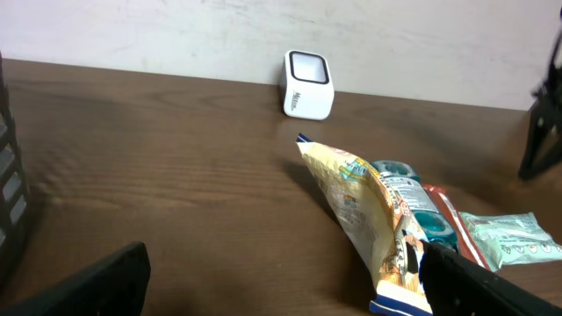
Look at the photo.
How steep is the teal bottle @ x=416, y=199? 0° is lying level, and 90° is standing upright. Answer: 1 degree
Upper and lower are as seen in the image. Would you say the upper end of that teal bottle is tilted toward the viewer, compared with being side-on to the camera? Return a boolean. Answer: false
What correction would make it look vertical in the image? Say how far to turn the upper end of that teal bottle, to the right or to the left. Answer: turn it 36 degrees to the right
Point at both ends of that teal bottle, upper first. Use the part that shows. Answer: x=384, y=153 and x=454, y=251
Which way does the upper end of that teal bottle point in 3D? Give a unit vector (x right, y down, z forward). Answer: [-0.18, -0.63, 0.75]
